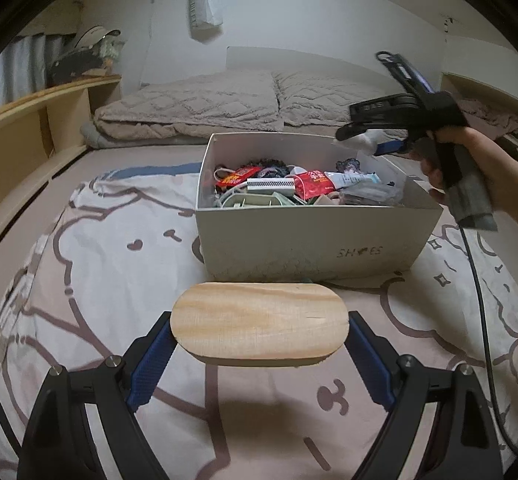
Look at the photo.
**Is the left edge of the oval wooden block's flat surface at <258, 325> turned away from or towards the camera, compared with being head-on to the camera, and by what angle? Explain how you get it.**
Normal (right, down, forward): (-0.01, -0.64, -0.77)
Result: 0 deg

